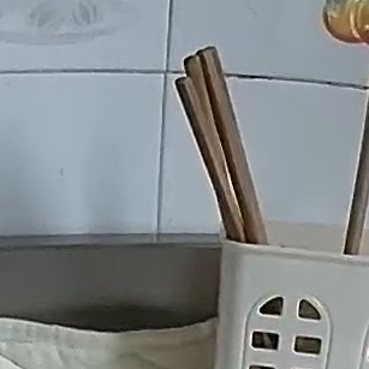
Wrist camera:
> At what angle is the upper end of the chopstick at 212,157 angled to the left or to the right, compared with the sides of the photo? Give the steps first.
Ends: upper 185,73; lower 239,242
Result: 18 degrees to the left.
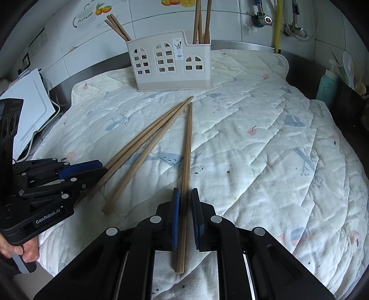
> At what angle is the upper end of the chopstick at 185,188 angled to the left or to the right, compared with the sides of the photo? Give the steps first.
Ends: upper 190,102; lower 179,273
Result: 4 degrees to the right.
